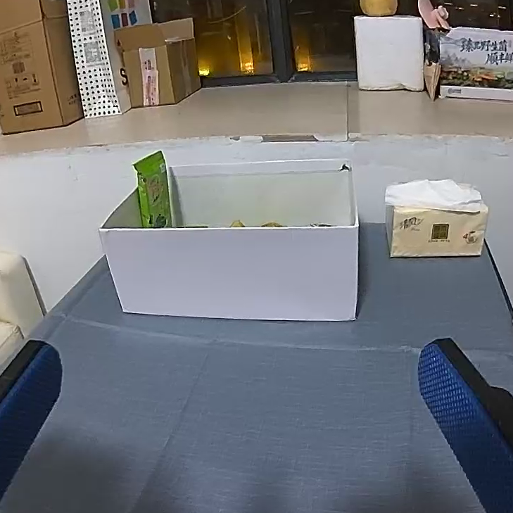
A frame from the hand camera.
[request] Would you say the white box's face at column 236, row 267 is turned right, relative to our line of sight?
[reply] No
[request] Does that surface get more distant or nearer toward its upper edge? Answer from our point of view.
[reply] Nearer
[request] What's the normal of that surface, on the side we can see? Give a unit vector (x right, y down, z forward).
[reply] [-0.14, 0.53, -0.83]
